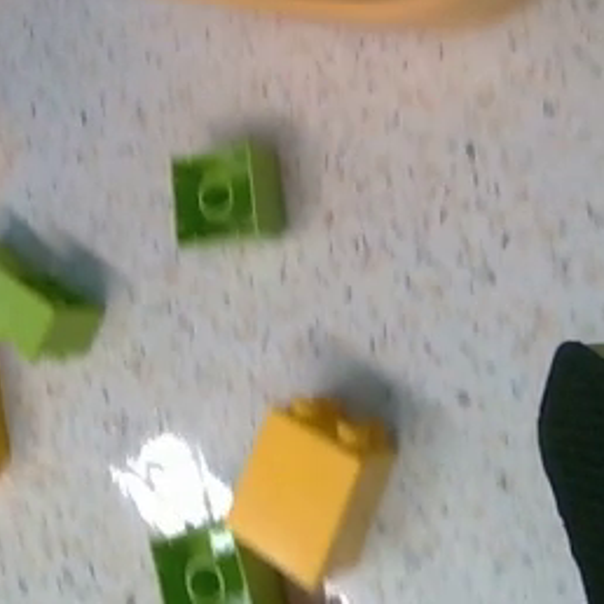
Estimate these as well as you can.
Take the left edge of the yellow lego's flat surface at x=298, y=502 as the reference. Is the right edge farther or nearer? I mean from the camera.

nearer

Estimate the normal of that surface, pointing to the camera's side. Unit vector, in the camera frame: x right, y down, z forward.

x=-0.40, y=-0.04, z=-0.91

